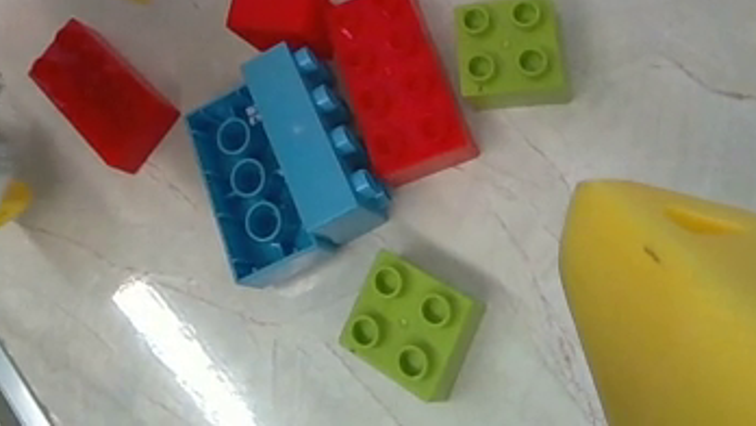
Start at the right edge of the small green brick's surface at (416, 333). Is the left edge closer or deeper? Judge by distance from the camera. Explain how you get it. Normal (right, down, forward): x=-0.30, y=-0.17, z=-0.94
Result: Deeper
